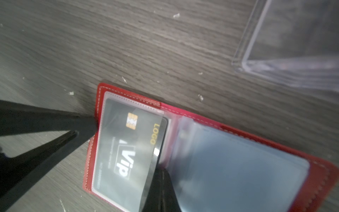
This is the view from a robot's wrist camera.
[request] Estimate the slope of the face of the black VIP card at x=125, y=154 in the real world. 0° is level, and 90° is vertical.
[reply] 3 degrees.
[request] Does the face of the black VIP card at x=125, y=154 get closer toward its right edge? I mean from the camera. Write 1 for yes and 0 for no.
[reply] 1
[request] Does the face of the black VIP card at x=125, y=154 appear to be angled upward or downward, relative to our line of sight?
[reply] Down.
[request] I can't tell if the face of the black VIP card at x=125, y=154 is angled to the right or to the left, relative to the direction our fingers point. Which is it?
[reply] Left.
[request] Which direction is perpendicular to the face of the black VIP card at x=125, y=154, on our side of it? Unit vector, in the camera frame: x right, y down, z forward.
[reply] x=-0.23, y=0.10, z=-0.97
